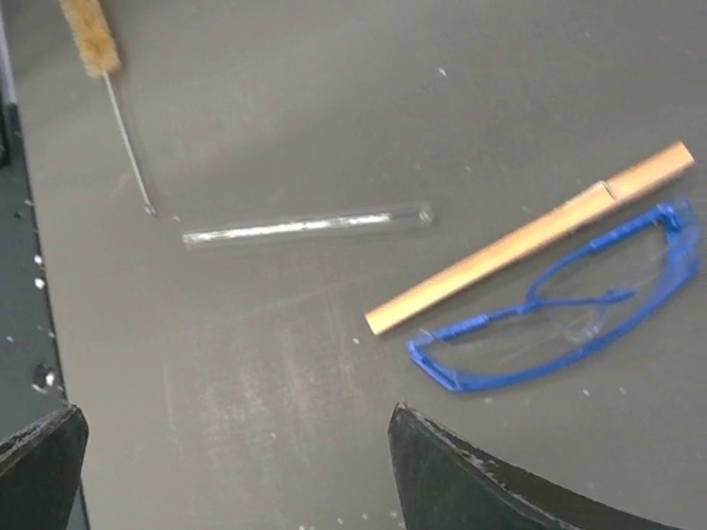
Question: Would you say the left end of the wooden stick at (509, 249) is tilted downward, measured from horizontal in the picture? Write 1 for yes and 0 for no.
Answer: 1

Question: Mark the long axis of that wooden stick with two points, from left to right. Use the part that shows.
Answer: (368, 325) and (689, 151)

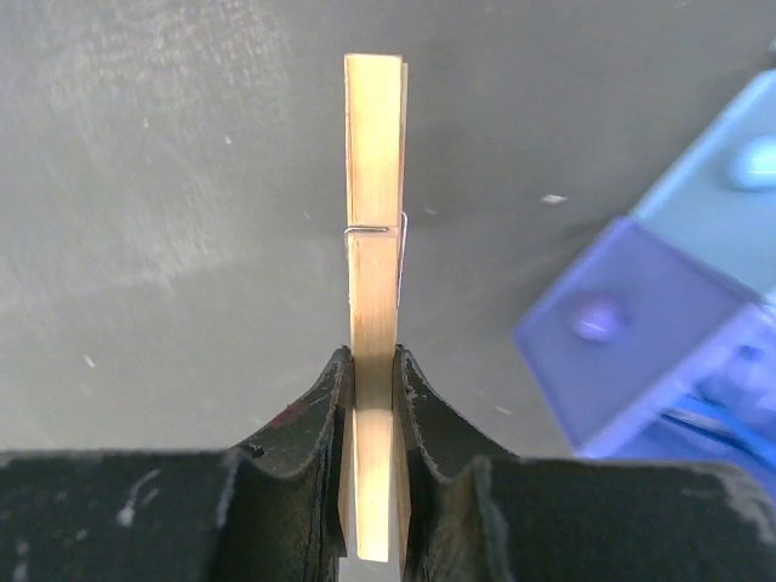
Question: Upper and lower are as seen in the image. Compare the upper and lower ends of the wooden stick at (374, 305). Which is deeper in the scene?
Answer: lower

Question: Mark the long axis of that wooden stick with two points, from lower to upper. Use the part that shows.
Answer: (371, 560) and (377, 55)

